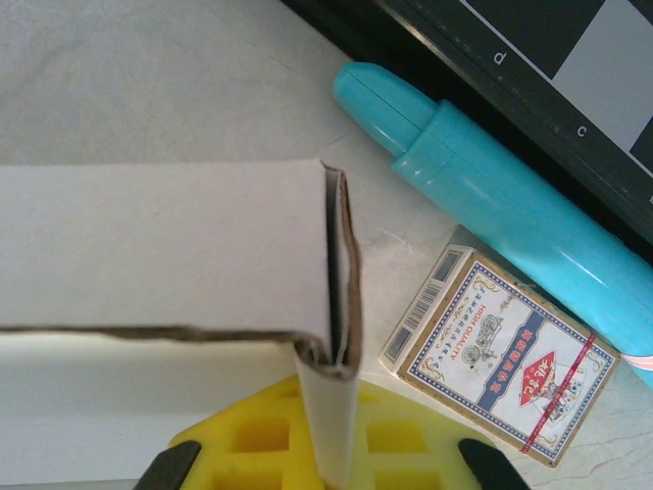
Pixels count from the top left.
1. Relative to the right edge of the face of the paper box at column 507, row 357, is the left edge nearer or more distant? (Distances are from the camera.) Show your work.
Normal (right, down, forward): (0.18, 0.06, -0.98)
Result: nearer
